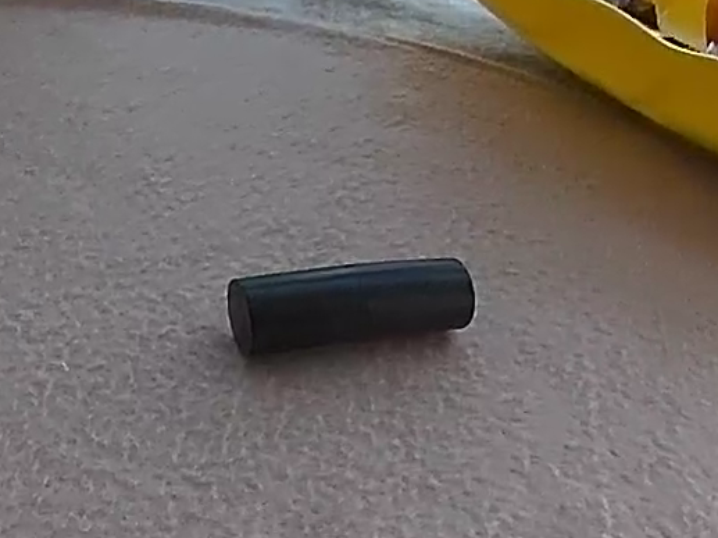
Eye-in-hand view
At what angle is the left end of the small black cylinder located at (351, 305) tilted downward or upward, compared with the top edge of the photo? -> 8° downward.
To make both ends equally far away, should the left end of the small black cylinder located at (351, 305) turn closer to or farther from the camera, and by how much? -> Turn it 22° farther from the camera.
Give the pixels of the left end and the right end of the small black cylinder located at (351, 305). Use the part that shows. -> (230, 323) and (473, 291)
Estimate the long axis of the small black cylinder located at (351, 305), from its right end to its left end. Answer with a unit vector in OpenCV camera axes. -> [-0.91, 0.14, -0.39]
